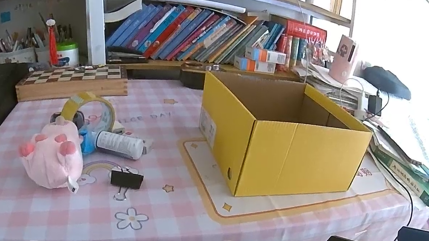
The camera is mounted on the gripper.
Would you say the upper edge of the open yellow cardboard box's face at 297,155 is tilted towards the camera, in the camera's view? yes
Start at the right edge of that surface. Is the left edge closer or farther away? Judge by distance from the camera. closer
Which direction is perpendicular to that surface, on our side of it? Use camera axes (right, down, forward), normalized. [0.29, 0.44, -0.85]
